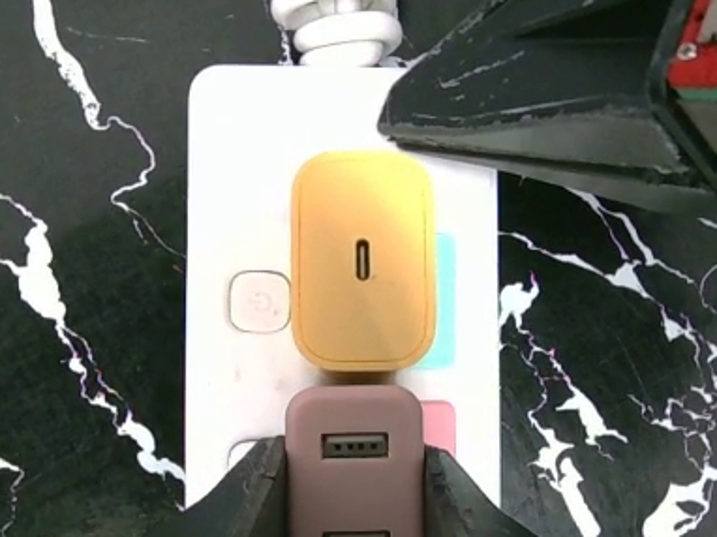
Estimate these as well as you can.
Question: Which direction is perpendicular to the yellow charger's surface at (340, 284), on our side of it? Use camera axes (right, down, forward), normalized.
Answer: [0.01, -0.19, -0.98]

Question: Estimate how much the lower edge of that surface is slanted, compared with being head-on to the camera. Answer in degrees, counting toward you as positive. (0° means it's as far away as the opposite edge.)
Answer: 10

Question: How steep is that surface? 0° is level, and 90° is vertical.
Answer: 1 deg

